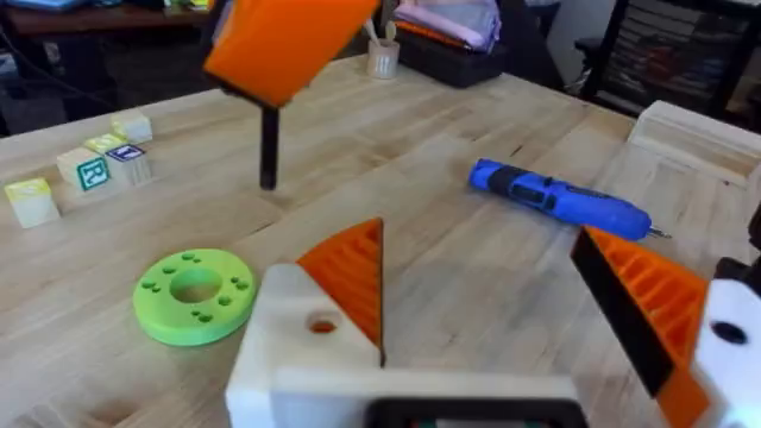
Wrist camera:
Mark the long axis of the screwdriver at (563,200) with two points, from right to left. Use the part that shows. (670,237) and (471,168)
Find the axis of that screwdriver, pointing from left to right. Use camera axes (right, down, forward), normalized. (0.87, 0.36, -0.33)
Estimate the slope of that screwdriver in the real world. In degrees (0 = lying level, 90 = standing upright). 2 degrees.
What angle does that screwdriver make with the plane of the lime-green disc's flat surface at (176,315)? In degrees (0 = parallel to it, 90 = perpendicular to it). 2 degrees.
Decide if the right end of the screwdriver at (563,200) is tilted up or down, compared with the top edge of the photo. Down.
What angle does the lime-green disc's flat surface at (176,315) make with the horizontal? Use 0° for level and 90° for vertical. 0 degrees.
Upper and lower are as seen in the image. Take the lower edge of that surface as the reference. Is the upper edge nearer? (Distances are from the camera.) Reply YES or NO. NO
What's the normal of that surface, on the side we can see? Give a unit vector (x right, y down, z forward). (0.13, -0.79, -0.59)
